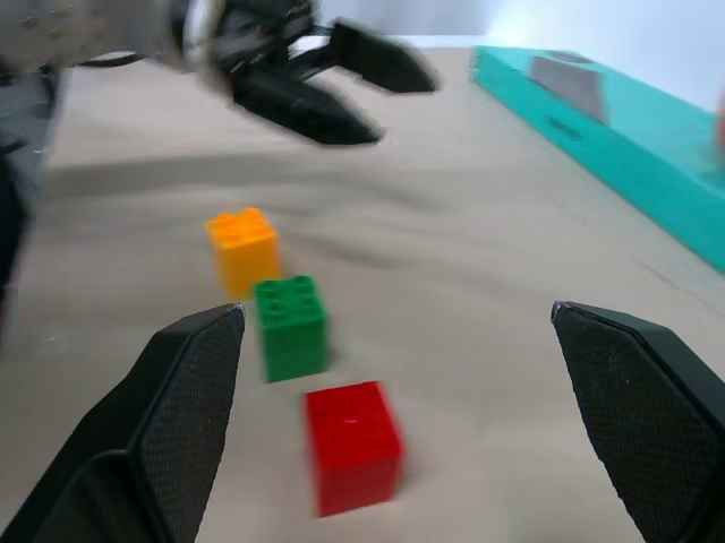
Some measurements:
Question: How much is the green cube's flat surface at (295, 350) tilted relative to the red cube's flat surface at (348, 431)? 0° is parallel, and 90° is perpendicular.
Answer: 85 degrees

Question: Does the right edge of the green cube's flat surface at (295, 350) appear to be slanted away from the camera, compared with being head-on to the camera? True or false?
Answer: True

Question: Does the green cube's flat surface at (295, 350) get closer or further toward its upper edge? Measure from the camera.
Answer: Closer

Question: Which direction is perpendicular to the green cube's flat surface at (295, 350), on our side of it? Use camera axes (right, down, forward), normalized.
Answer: x=0.31, y=0.60, z=-0.74

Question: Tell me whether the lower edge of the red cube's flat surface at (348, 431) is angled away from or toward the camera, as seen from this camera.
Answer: Toward

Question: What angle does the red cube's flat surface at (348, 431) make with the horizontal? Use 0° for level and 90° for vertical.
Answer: 5 degrees

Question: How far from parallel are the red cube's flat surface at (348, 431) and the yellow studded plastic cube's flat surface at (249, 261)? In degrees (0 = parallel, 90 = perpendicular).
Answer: 83 degrees

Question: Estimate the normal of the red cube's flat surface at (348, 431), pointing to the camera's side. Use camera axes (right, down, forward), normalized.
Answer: x=0.05, y=-0.73, z=-0.68

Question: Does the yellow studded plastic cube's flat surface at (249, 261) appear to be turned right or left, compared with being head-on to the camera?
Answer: Right

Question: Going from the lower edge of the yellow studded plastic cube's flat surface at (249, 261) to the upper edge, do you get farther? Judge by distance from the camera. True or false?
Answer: False

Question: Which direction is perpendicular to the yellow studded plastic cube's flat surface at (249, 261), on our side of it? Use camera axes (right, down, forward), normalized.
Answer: x=0.45, y=0.54, z=-0.71

